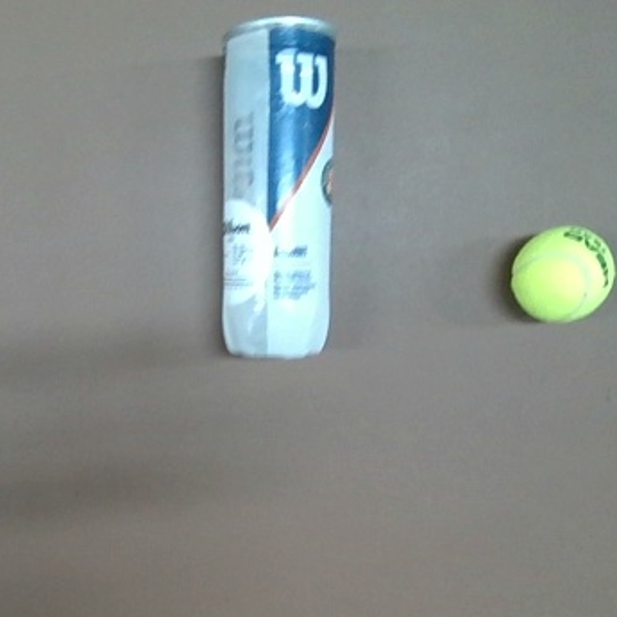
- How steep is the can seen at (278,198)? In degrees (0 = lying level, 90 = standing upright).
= 3 degrees
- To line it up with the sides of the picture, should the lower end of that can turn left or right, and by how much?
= turn it right by 1 degree
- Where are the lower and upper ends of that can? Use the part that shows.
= (274,357) and (283,17)
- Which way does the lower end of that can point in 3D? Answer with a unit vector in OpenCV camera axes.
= x=-0.02, y=1.00, z=0.00
